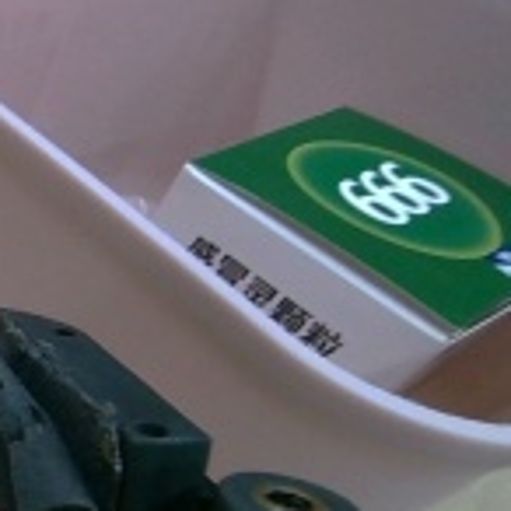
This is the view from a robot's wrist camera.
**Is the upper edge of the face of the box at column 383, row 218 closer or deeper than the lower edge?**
Deeper.

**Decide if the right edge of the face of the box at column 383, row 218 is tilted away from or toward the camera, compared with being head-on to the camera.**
Away from the camera.

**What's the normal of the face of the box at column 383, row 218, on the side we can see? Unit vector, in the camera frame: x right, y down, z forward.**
[0.46, -0.73, -0.50]

